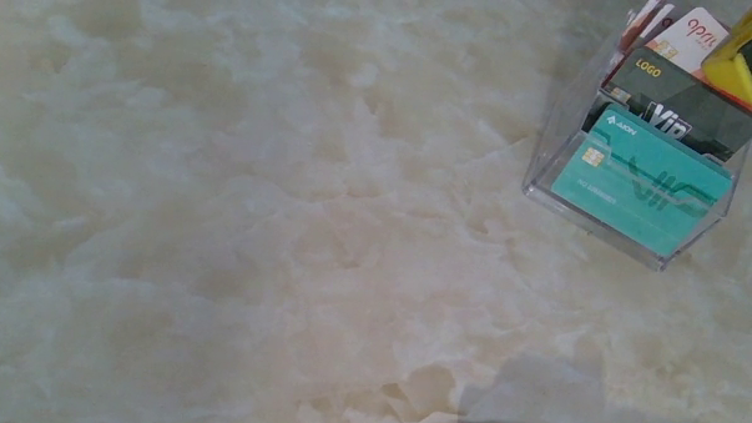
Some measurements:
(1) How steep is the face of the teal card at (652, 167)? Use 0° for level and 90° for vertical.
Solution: 51°
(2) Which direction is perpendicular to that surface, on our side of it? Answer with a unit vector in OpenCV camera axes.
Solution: x=-0.21, y=0.17, z=-0.96
